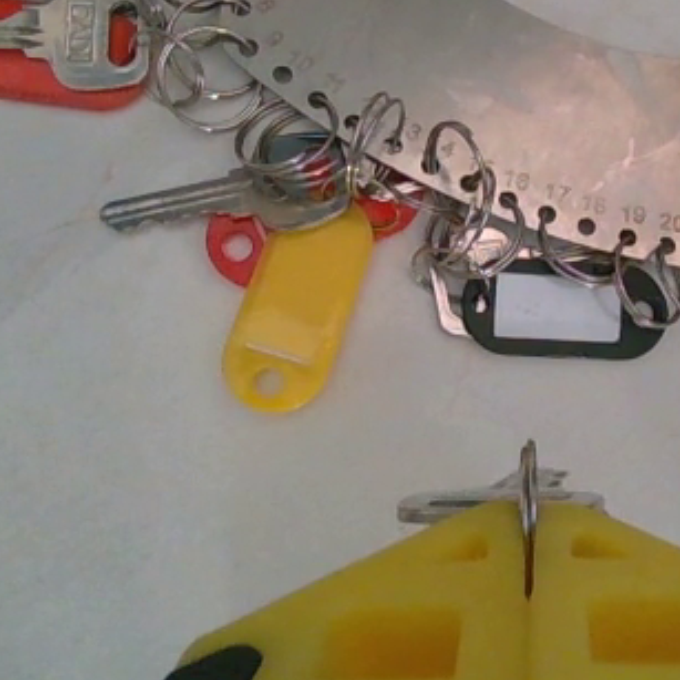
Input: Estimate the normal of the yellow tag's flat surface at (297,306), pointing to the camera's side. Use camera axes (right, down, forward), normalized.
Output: [0.06, -0.01, -1.00]
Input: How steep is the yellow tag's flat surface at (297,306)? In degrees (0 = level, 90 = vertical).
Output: 4 degrees
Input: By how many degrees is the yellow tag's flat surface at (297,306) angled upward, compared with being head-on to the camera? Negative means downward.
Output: 3
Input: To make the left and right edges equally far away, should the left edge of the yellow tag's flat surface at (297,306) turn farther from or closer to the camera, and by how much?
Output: Turn it farther from the camera by 1 degree
